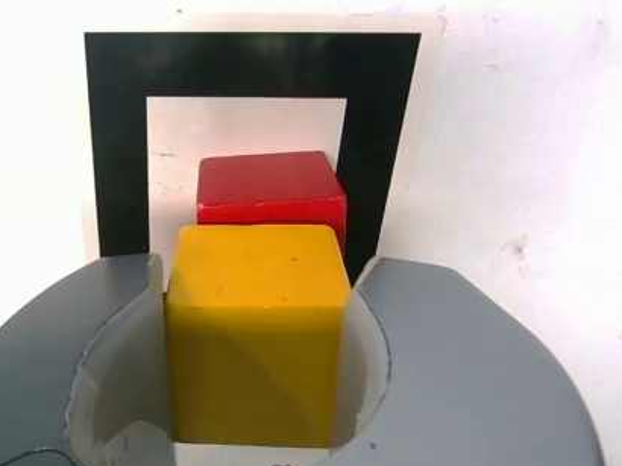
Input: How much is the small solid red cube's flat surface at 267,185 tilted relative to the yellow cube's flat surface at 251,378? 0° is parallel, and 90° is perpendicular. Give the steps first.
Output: Normal (right, down, forward): (0.04, -0.90, -0.44)
Other normal: (0.13, 0.29, -0.95)
Result: 81 deg
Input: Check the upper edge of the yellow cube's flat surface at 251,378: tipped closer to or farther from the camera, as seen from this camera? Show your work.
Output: Normal (right, down, forward): (0.13, 0.29, -0.95)
Result: closer to the camera
